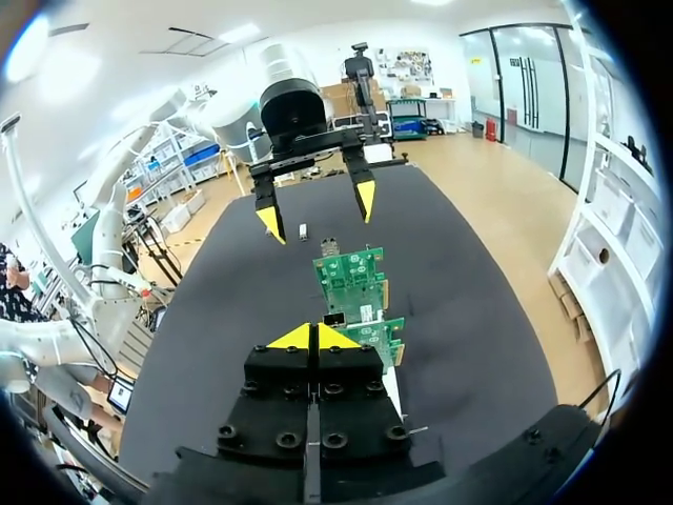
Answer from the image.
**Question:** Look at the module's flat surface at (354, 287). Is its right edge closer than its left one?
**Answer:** No

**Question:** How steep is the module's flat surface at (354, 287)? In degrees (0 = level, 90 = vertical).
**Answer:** 88 degrees

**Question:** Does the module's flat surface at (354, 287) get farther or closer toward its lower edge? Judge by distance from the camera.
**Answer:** Farther

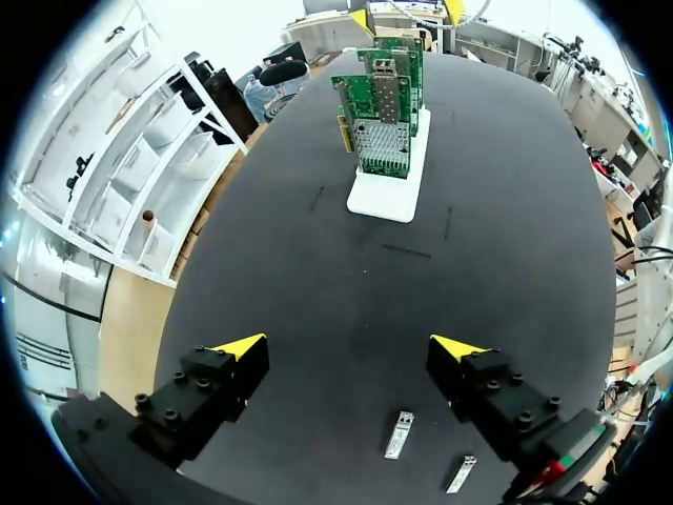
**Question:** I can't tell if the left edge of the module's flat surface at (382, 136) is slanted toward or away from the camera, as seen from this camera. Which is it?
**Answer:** Away

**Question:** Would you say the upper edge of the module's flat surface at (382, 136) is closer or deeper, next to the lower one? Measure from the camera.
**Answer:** Closer

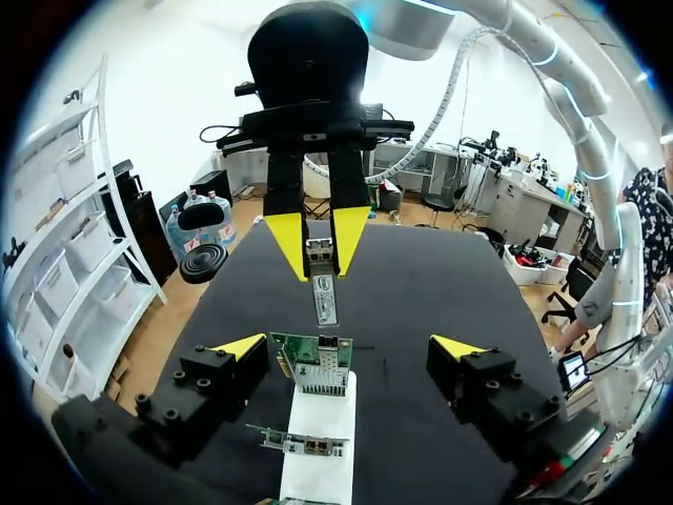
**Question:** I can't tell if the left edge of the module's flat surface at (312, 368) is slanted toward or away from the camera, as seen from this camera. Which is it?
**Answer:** Away

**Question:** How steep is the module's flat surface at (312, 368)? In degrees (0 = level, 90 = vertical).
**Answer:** 86 degrees

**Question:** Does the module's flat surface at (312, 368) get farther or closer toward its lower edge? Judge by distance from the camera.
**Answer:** Farther

